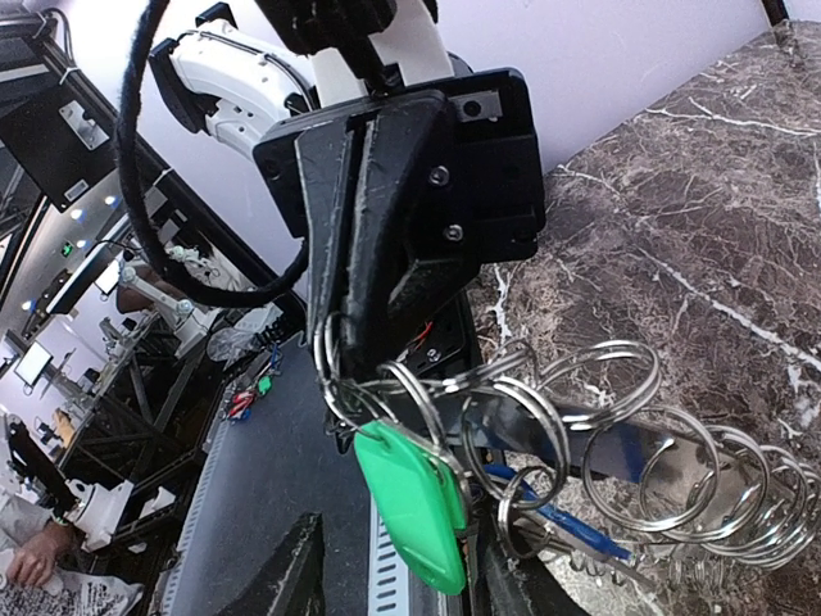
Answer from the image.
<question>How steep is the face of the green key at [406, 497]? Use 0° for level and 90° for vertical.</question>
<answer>53 degrees</answer>
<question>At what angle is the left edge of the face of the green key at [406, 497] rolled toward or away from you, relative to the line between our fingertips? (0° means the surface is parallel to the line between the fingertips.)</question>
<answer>48 degrees away</answer>
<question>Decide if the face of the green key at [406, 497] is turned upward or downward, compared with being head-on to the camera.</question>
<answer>Down</answer>
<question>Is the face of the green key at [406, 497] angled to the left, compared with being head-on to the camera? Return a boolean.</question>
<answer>True</answer>
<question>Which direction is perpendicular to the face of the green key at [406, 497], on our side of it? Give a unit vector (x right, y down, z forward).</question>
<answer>x=-0.73, y=0.20, z=-0.66</answer>
